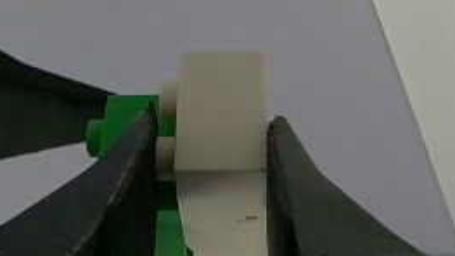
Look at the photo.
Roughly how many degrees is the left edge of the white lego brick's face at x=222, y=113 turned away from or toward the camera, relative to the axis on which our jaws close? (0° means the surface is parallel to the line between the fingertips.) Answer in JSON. {"direction": "none", "degrees": 0}
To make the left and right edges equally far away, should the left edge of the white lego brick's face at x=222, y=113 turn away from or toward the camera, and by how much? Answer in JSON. {"turn": "toward", "degrees": 1}
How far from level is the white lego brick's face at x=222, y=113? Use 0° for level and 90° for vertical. 74°
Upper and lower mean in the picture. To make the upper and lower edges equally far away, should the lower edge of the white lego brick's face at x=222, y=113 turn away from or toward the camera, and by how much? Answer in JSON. {"turn": "away", "degrees": 31}
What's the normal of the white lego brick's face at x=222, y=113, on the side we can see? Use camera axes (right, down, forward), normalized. (-0.01, -0.50, -0.87)
